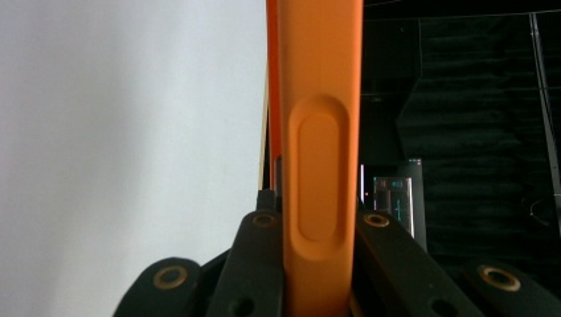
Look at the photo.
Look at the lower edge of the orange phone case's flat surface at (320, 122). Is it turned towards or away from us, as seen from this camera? away
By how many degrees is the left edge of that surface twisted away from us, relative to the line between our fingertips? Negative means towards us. 1
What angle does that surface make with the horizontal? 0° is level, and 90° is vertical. 78°
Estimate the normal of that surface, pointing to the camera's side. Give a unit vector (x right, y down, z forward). x=0.00, y=0.31, z=-0.95
